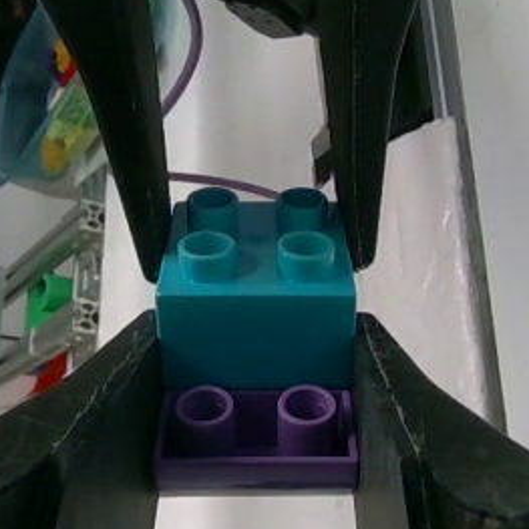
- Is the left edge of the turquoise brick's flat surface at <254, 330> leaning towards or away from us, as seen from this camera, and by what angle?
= 1° away from us.
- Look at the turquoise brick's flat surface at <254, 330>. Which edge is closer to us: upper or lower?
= The upper edge.
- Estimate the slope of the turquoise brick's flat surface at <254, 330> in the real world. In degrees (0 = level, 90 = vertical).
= 67°.
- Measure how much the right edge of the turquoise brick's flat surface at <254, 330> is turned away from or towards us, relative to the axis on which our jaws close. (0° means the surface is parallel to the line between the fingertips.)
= 2° away from us.
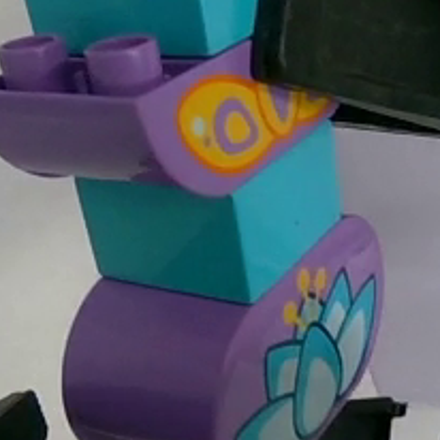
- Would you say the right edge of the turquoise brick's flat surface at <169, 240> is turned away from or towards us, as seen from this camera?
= Towards us.
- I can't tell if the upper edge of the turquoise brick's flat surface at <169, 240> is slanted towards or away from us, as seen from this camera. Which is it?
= Towards us.
